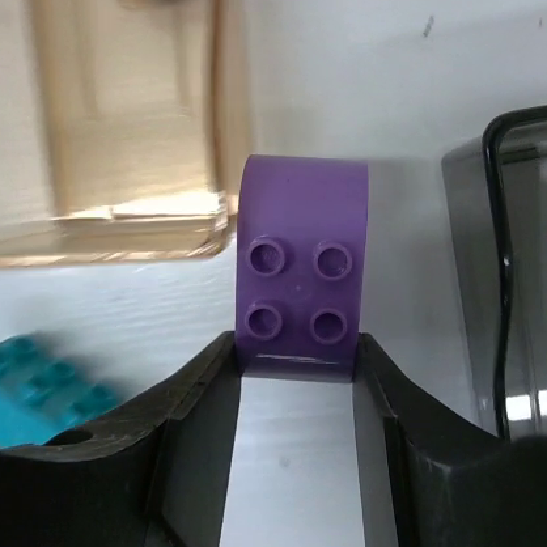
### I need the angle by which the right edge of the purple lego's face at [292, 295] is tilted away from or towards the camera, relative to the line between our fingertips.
1 degree towards the camera

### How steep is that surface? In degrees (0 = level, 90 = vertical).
2 degrees

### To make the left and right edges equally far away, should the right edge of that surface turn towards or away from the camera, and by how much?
turn it 5 degrees away from the camera

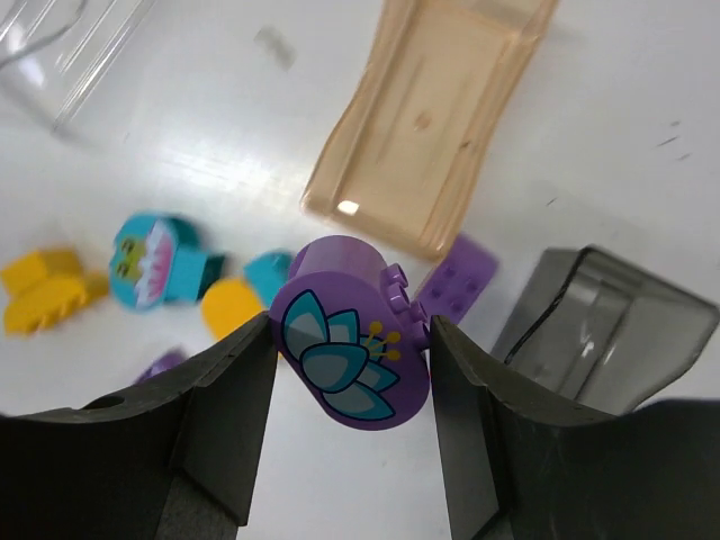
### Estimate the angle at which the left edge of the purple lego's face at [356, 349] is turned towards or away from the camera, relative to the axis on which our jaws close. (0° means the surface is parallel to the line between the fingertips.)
1 degree away from the camera

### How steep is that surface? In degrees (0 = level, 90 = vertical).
19 degrees

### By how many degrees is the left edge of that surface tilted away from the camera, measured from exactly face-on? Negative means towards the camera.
4

